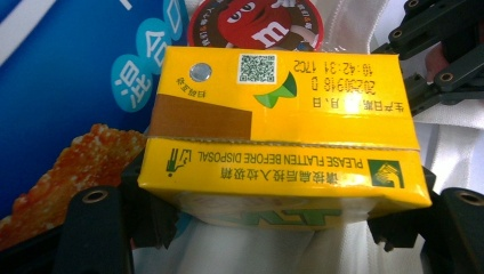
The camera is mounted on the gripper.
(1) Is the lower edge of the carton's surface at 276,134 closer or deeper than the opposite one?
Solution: closer
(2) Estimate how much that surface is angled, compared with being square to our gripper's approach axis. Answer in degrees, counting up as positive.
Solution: 37
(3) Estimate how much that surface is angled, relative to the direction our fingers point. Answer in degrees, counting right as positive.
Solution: -3
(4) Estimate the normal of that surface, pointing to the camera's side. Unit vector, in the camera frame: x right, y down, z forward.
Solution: (-0.04, -0.33, -0.94)
